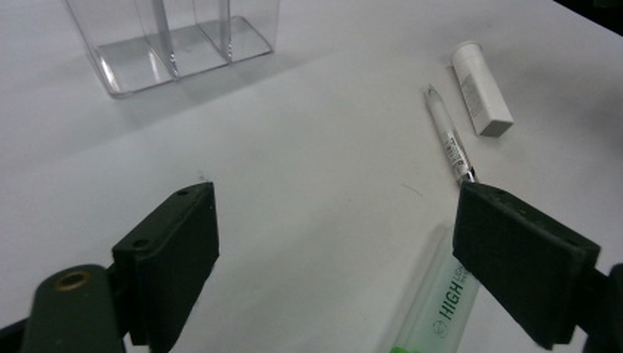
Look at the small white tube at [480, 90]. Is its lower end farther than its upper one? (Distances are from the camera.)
no
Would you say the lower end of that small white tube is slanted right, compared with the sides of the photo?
yes
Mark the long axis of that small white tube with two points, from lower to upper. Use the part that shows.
[498, 136] and [461, 44]
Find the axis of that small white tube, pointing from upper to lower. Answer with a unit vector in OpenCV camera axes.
[0.01, 0.85, -0.52]
